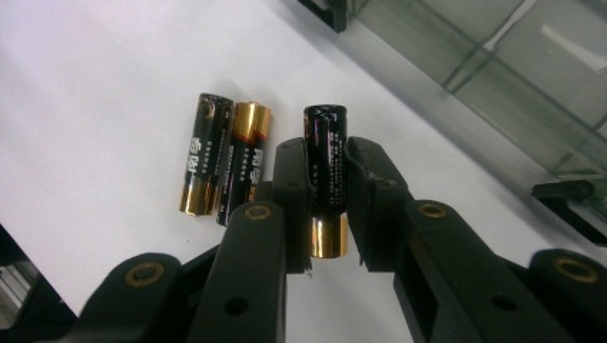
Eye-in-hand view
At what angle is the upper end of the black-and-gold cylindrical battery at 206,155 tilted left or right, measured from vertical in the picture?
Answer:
Right by 10 deg
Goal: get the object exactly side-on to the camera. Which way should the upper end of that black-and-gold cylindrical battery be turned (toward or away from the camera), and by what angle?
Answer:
Turn it away from the camera by 4 deg
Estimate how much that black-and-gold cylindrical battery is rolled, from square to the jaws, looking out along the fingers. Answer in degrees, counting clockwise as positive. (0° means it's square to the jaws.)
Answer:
11
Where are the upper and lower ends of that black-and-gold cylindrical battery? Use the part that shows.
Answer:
216,95 and 195,215
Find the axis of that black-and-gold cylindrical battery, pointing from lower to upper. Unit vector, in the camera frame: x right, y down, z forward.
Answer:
[0.19, -0.98, -0.07]
